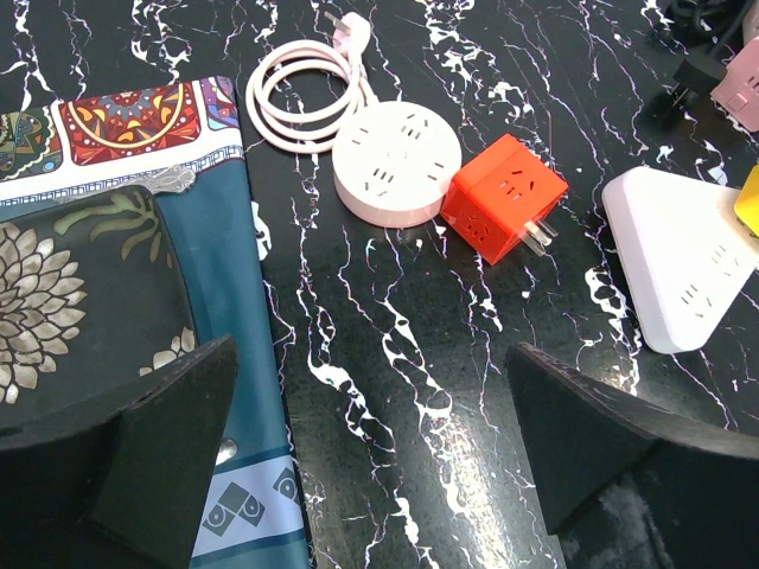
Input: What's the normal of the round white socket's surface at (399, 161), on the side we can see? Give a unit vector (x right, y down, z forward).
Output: [0.02, -0.33, -0.94]
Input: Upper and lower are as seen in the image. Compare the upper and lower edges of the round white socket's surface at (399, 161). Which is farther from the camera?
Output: the upper edge
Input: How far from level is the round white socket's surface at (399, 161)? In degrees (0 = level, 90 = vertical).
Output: 0°
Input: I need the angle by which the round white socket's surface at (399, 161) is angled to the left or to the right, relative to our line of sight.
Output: to the right by 4°
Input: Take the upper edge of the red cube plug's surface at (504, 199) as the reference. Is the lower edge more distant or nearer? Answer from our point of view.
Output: nearer
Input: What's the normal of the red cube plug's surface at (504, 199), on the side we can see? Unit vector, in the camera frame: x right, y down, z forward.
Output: [0.02, -0.33, -0.94]
